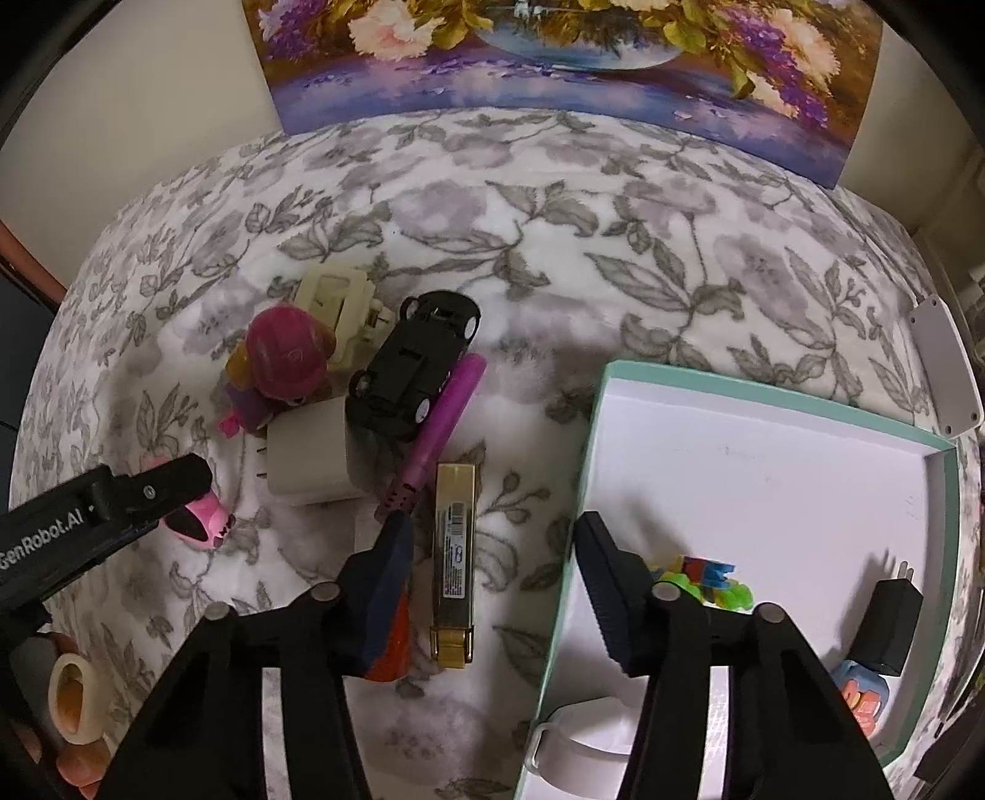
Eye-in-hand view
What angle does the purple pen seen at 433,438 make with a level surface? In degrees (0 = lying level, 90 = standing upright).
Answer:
12 deg.
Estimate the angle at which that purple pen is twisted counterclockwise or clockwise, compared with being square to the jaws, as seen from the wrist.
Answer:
CW by 28 deg.
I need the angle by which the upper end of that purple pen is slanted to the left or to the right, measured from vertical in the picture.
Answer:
Right by 27 deg.
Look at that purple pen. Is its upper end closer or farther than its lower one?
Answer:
Farther.
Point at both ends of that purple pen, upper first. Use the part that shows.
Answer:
477,353 and 390,523
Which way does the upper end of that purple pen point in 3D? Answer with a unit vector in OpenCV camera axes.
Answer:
(0.36, -0.79, 0.49)
